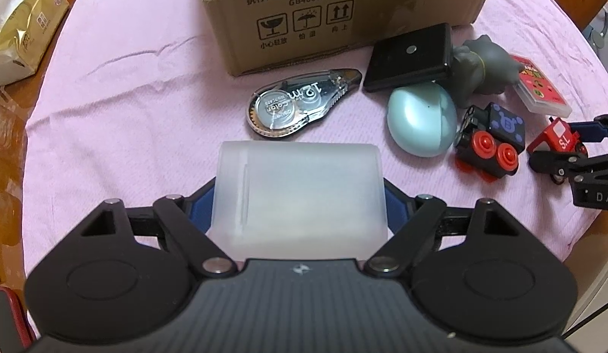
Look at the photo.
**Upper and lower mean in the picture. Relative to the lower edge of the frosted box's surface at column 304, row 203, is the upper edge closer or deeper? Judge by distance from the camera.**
deeper

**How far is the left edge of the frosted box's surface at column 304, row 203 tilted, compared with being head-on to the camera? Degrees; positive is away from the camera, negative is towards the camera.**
-1

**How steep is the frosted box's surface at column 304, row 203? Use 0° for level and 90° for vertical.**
4°

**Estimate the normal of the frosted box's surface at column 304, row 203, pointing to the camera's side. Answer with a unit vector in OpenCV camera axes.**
[0.02, -0.37, -0.93]

